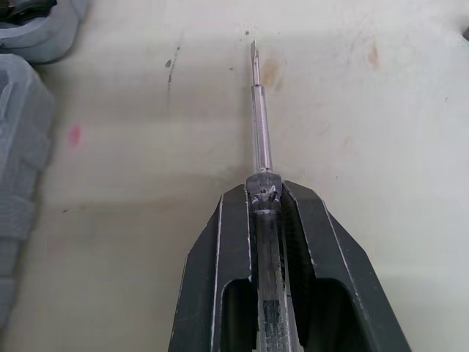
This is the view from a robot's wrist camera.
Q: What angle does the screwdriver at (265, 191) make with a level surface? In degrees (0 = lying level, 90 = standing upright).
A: 11 degrees.
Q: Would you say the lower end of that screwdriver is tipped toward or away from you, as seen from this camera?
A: Toward me.
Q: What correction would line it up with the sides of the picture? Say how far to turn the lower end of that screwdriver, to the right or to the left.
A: Turn it to the left by 4 degrees.
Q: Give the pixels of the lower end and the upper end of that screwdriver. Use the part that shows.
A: (277, 351) and (253, 40)
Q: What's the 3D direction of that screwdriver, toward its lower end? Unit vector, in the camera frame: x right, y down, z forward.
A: (0.01, 0.84, -0.54)
